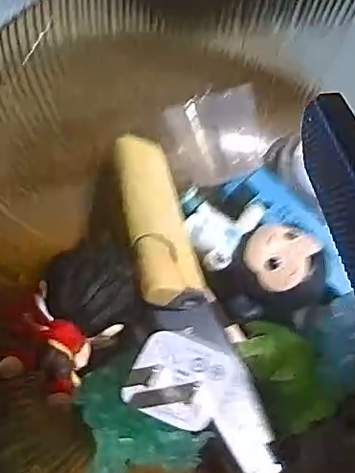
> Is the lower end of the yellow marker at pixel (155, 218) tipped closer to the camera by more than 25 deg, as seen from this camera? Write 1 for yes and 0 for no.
1
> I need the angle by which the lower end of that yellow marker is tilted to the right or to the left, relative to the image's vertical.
13 deg to the right
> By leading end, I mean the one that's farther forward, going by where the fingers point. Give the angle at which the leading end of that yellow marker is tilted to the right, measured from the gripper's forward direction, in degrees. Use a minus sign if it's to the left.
-7
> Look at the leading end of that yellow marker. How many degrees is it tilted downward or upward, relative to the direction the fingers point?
3 deg upward
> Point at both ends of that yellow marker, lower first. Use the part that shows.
(176, 303) and (135, 132)
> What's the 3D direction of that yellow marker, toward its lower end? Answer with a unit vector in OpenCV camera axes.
(0.19, 0.71, -0.68)
